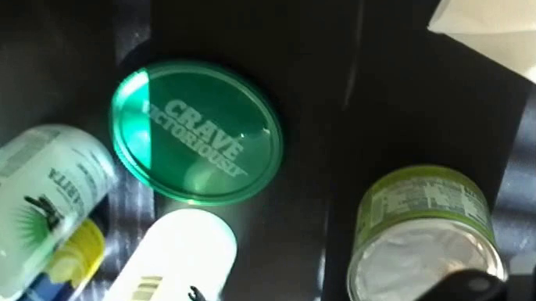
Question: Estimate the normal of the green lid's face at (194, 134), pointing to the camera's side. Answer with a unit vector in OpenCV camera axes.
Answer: x=-0.19, y=0.47, z=-0.86

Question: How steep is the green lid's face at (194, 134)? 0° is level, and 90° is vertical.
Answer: 1°

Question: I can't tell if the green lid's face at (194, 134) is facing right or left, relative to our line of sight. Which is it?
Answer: left

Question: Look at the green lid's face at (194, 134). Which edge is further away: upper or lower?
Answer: lower

